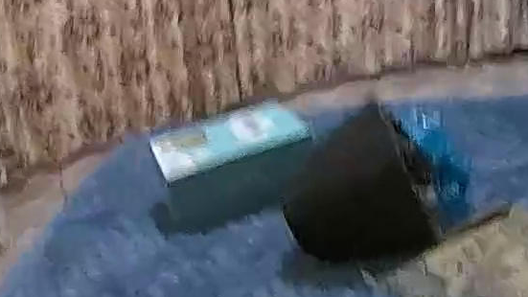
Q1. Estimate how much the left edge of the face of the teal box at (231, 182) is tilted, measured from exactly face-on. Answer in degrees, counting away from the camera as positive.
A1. -16

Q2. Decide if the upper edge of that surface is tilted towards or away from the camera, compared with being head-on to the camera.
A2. towards the camera

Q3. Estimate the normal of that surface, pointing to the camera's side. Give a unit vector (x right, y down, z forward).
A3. (0.31, 0.22, -0.92)

